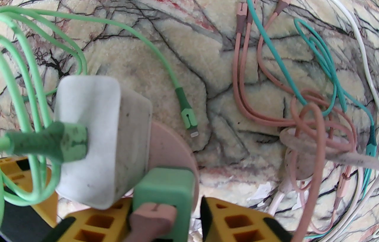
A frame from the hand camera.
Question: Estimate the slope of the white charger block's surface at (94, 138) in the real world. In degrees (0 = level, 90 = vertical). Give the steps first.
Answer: Normal (right, down, forward): [0.01, -0.02, -1.00]
Up: [-0.03, -0.01, -1.00]
Result: 2 deg

